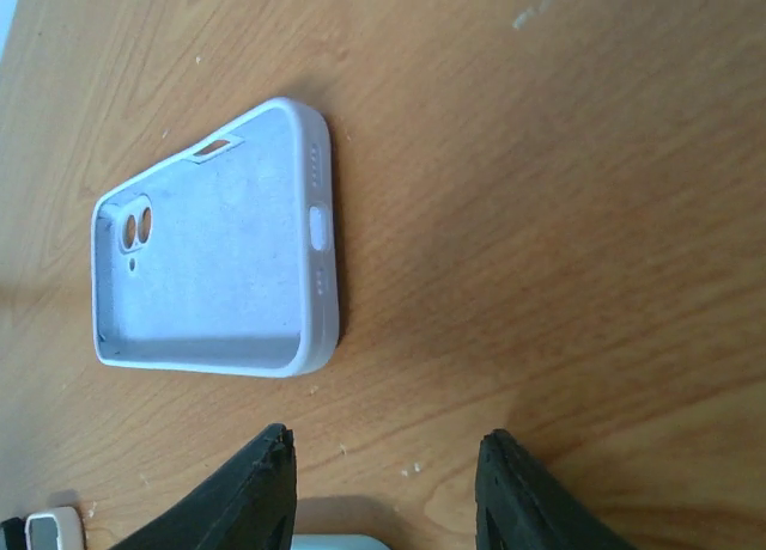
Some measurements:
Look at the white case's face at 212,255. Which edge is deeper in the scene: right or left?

Left

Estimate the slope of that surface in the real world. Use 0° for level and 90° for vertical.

0°

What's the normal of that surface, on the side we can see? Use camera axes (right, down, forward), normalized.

(-0.65, 0.00, -0.76)

